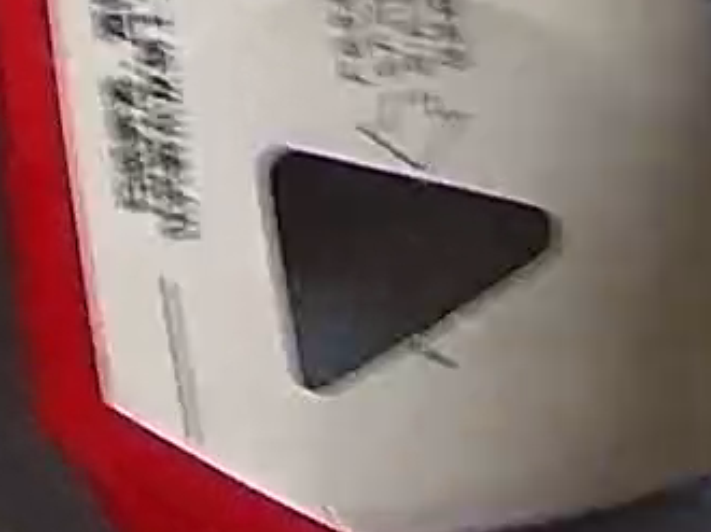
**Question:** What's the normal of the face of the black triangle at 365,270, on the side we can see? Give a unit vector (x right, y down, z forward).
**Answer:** (0.10, 0.06, -0.99)

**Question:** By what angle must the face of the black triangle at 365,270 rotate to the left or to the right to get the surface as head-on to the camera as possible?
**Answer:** Turn it 6° left.

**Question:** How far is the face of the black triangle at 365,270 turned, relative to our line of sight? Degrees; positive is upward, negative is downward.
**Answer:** -3

